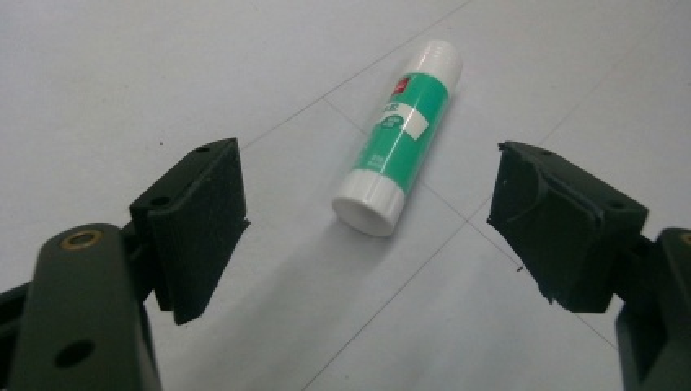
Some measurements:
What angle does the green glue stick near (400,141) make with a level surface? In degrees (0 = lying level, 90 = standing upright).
2°
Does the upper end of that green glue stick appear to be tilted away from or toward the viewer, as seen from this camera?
Away
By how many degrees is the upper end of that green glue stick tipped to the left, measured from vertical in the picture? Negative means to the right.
-24
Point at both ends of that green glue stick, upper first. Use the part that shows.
(445,42) and (359,230)
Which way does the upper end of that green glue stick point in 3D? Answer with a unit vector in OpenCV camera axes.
(0.41, -0.81, 0.42)
